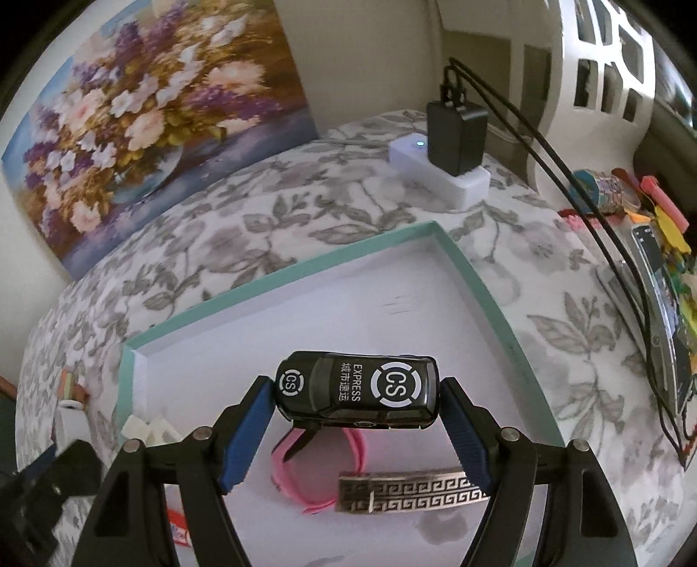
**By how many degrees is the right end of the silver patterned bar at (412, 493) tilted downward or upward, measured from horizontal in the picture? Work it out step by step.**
Ends: right (488, 483); left (336, 493)
Result: 4 degrees up

